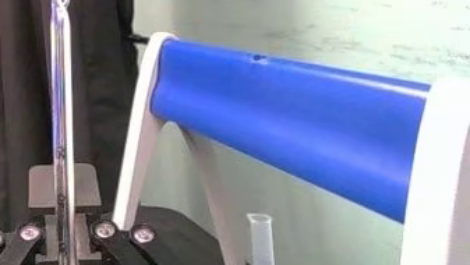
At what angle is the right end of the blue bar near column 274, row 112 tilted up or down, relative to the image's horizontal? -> Down by 19°.
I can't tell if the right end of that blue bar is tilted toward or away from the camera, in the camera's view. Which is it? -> Toward the camera.
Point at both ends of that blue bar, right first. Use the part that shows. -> column 418, row 161 and column 155, row 71
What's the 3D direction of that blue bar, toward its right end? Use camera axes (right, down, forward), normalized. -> (0.58, 0.24, -0.78)
